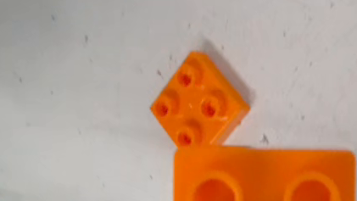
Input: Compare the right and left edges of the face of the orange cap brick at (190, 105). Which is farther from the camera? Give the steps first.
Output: Normal (right, down, forward): [-0.57, -0.05, -0.82]
Result: The left edge.
